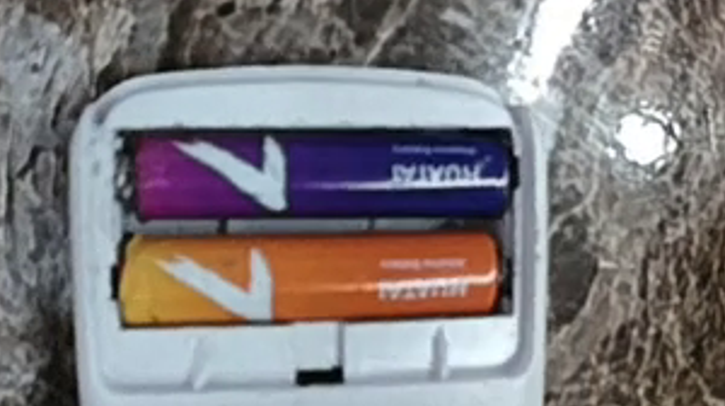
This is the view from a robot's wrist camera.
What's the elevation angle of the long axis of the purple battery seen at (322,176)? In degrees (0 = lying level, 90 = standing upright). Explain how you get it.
Ends: right (510,172); left (134,180)
Axis, left to right (right, down, forward): [0.98, -0.03, 0.22]
Up: [0.22, 0.10, -0.97]
Result: 0 degrees
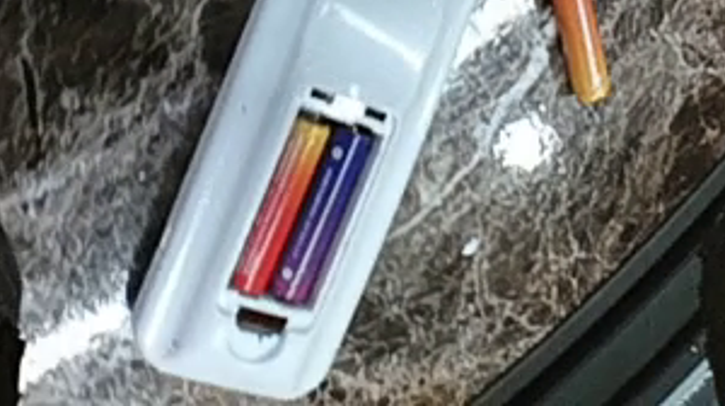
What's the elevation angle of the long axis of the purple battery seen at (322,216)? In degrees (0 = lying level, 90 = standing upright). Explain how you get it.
Ends: upper (355,129); lower (289,303)
Axis, lower to upper (right, down, forward): [0.34, -0.93, -0.16]
Up: [0.32, 0.28, -0.90]
Result: 0 degrees
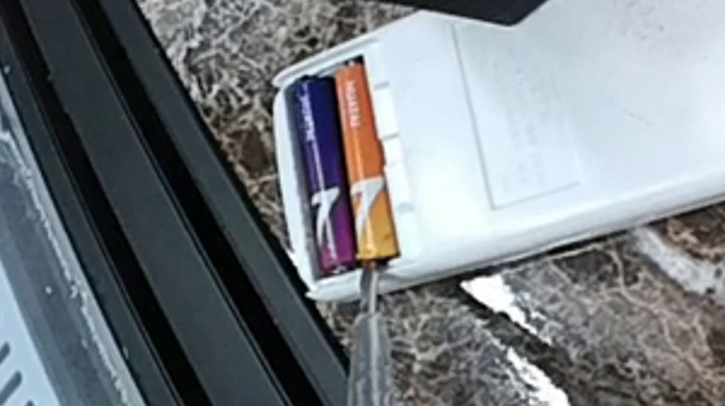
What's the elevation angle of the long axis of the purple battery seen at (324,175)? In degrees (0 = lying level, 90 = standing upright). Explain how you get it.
Ends: upper (308,78); lower (340,272)
Axis, lower to upper (right, down, forward): [-0.17, -0.95, 0.25]
Up: [-0.50, -0.12, -0.86]
Result: 1 degree
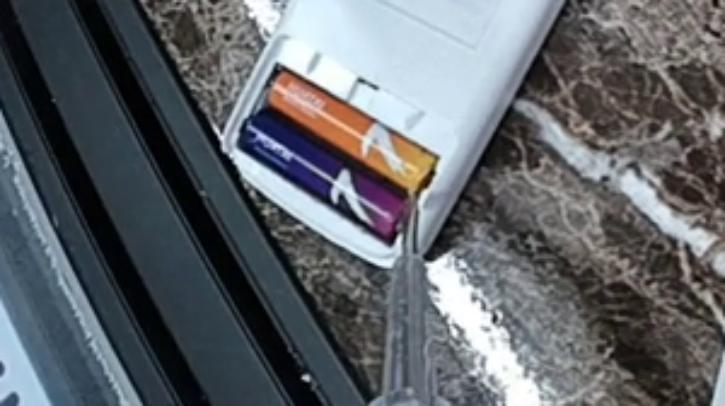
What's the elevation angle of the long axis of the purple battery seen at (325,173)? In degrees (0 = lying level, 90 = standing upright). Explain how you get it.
Ends: right (405,222); left (245,124)
Axis, left to right (right, down, forward): [0.80, 0.49, -0.34]
Up: [-0.38, -0.02, -0.92]
Result: 0 degrees
